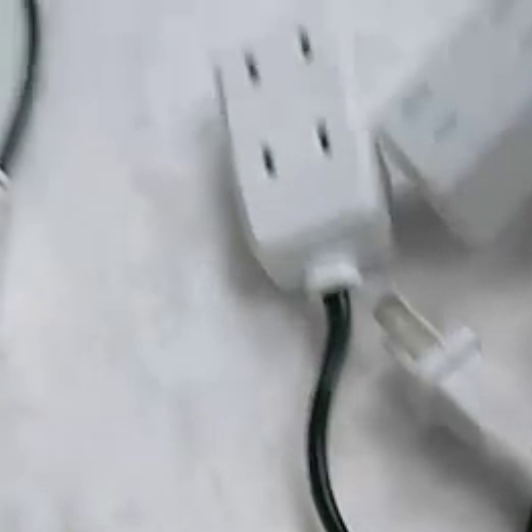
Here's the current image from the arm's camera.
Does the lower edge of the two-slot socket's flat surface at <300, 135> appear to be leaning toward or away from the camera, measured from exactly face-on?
Toward.

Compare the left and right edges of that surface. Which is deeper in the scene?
Left.

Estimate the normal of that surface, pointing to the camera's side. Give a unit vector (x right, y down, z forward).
[-0.28, -0.34, -0.90]

